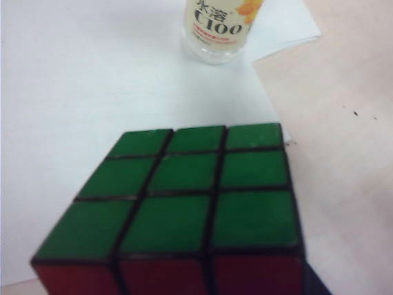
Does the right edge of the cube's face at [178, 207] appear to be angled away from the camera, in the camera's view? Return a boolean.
False
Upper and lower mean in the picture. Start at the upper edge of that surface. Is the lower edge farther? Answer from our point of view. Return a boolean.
False
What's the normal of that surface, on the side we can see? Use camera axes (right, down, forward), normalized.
(-0.19, -0.86, -0.47)
